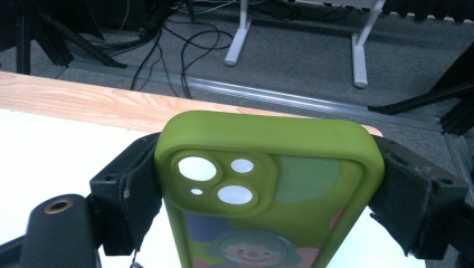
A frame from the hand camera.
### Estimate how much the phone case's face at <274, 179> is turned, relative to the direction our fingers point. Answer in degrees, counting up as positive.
-18

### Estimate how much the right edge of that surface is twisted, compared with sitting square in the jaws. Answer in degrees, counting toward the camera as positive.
3

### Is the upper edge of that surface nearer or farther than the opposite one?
Nearer.

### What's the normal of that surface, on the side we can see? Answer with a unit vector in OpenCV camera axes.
[-0.04, 0.58, -0.81]

